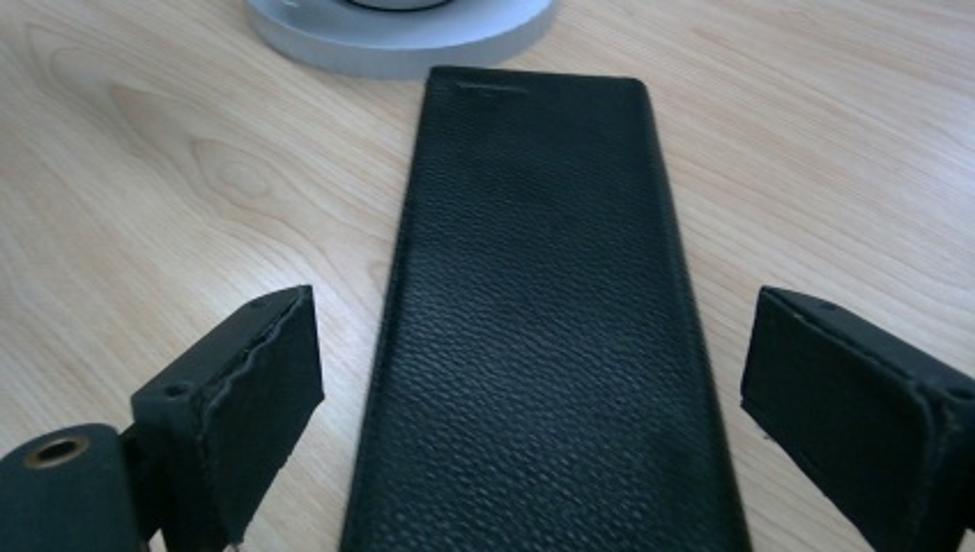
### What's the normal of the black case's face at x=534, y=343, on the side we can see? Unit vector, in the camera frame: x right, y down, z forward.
x=0.02, y=-0.57, z=-0.82

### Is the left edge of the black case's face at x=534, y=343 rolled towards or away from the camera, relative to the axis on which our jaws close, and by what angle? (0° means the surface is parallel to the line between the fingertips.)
1° towards

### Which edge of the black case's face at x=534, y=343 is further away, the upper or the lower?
upper

